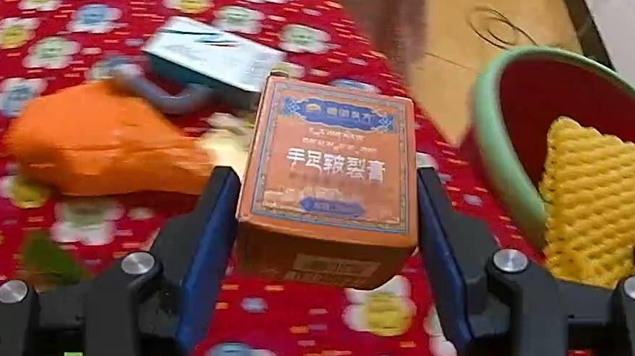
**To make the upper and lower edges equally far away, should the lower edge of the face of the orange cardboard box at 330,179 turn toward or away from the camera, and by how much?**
Turn it away from the camera by 26°.

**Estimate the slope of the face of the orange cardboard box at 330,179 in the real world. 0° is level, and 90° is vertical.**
9°.

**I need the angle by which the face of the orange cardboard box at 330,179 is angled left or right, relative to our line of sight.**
Right by 9°.

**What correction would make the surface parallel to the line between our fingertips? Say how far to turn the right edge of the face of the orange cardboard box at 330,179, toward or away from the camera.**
Turn it toward the camera by 7°.

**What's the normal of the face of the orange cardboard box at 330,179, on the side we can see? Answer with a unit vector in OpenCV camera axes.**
[0.12, -0.44, -0.89]

